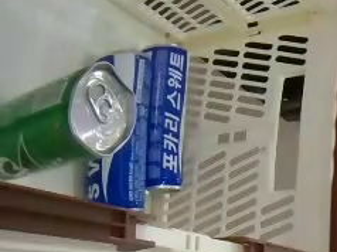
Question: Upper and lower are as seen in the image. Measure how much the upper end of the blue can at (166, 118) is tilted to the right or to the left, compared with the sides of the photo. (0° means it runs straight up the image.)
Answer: 4 degrees to the right.

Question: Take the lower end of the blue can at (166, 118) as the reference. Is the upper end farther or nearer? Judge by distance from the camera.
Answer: Farther.

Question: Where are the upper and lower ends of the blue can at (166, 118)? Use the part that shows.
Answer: (173, 45) and (163, 190)

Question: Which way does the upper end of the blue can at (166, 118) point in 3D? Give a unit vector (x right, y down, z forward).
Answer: [0.03, -0.98, 0.21]

